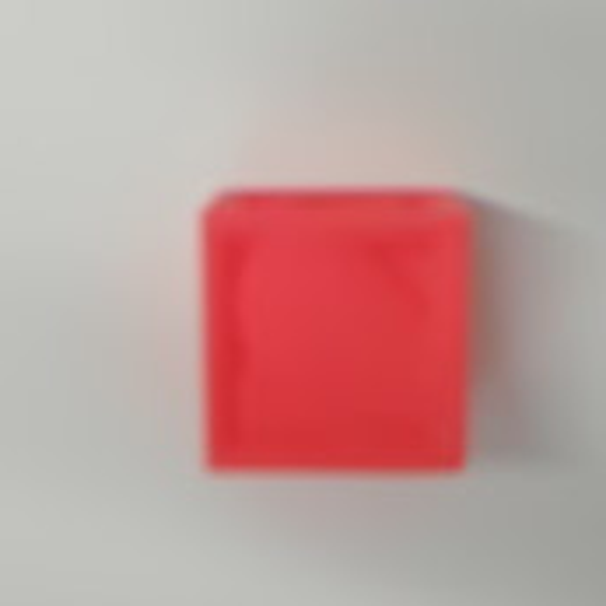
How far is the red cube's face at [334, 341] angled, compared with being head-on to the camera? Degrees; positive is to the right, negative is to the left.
3
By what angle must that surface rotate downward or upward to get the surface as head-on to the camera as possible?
turn it upward by 7 degrees
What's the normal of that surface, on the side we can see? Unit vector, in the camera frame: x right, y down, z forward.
[0.03, 0.09, -1.00]
